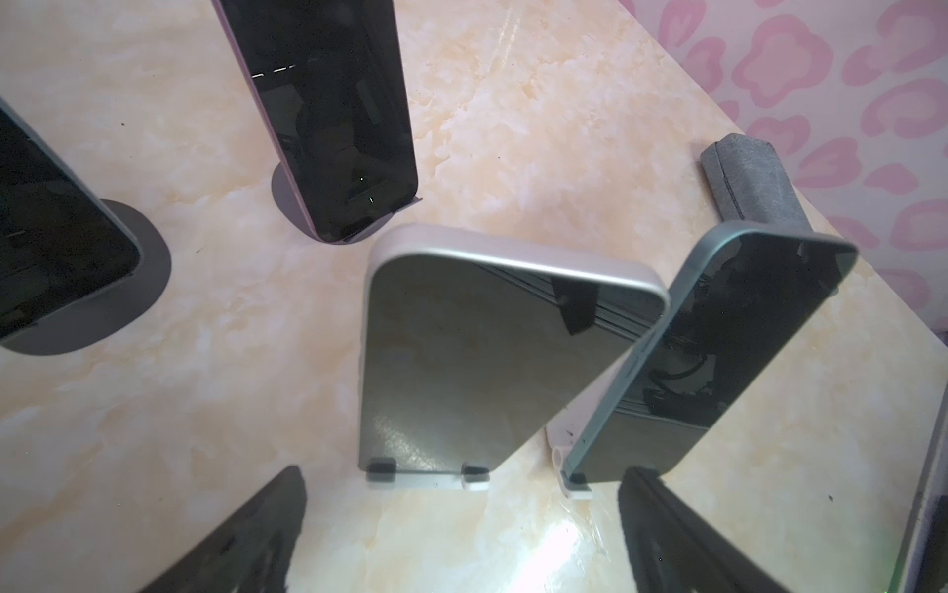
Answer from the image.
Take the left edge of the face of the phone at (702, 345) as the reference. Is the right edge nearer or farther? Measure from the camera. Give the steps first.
Normal (right, down, forward): x=0.19, y=0.58, z=-0.80
Result: farther
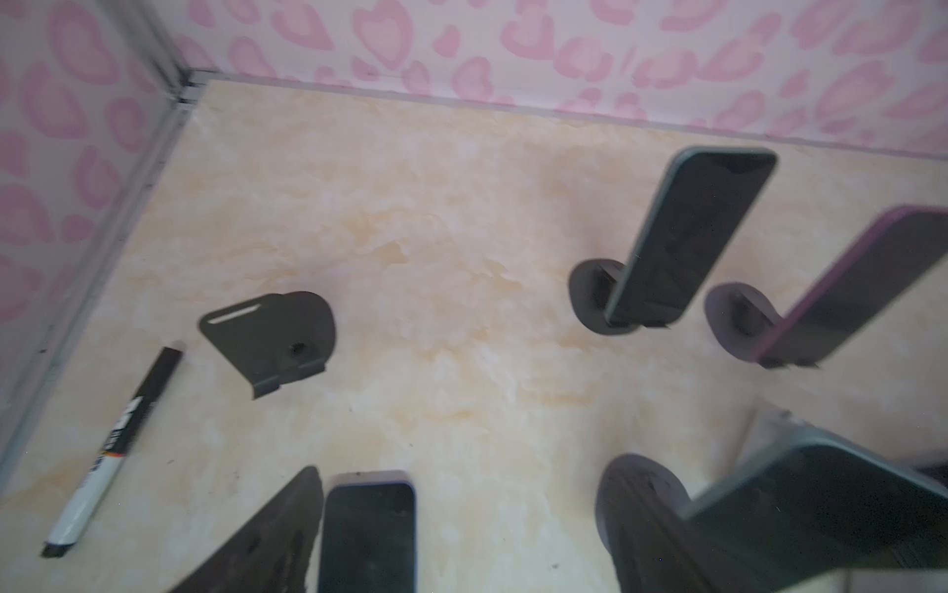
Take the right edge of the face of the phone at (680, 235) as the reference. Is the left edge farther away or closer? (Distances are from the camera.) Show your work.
Normal (right, down, forward): x=0.10, y=0.66, z=-0.75
Result: closer
